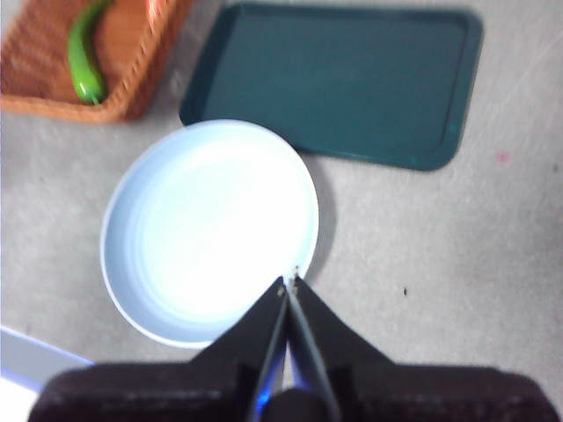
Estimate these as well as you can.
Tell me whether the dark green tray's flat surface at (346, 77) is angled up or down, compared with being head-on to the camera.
Up
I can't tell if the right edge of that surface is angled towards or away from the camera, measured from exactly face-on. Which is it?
Towards
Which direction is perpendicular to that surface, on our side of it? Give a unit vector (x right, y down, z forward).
x=-0.27, y=-0.30, z=-0.91
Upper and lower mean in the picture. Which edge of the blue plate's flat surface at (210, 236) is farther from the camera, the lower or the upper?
Upper
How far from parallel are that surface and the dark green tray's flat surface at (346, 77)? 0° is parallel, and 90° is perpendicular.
0°
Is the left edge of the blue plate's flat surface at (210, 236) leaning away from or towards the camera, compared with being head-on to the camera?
Away
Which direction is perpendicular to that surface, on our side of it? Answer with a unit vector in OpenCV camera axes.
x=-0.28, y=-0.29, z=-0.91
